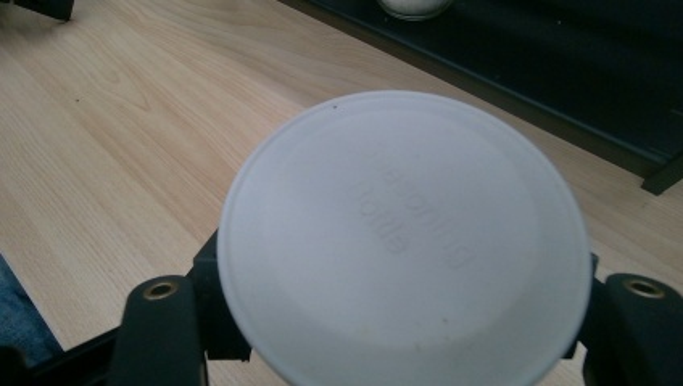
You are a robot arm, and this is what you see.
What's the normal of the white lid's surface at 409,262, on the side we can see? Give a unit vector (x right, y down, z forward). (-0.04, -0.49, -0.87)
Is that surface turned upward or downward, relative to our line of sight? Upward.
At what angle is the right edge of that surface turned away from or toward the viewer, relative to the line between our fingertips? Toward the viewer by 3 degrees.
